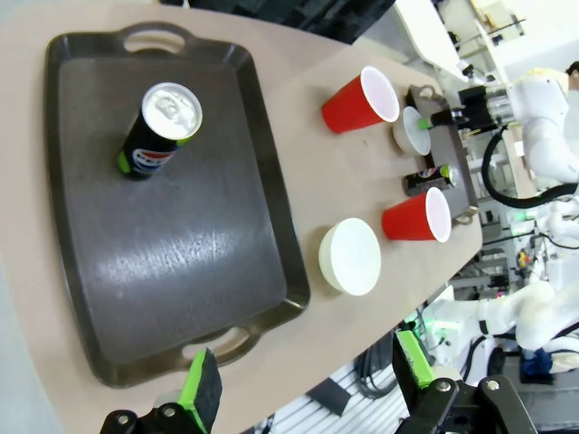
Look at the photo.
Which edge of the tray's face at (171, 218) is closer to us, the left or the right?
Left.
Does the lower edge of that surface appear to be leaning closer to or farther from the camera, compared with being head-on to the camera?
Closer.
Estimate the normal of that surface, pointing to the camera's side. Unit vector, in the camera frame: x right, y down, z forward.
x=0.63, y=-0.17, z=-0.76
